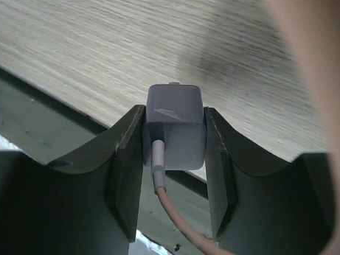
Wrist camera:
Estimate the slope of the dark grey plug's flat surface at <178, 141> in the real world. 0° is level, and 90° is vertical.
32 degrees
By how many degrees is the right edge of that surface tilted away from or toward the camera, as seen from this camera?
2 degrees away
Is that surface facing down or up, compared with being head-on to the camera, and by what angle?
37 degrees down
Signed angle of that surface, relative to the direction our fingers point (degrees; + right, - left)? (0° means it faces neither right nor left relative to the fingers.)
2
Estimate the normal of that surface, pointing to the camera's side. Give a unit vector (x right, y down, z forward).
(0.00, 0.56, -0.83)
